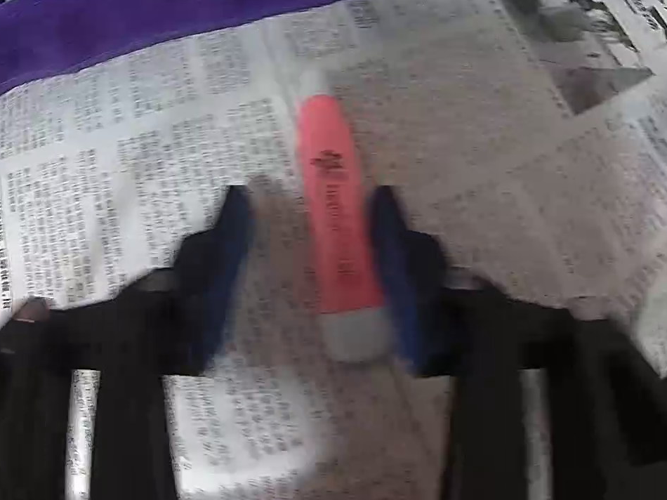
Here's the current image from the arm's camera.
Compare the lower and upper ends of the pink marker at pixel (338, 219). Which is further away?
upper
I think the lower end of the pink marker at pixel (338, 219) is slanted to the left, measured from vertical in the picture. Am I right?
no
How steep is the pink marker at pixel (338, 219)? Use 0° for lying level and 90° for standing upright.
2°
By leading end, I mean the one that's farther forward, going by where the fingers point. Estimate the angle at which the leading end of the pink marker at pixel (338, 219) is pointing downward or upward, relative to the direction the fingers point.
up by 45°
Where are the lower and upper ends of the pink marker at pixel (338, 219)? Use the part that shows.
(359, 362) and (315, 75)
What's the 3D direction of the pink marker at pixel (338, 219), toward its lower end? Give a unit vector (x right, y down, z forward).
(0.14, 0.98, -0.14)
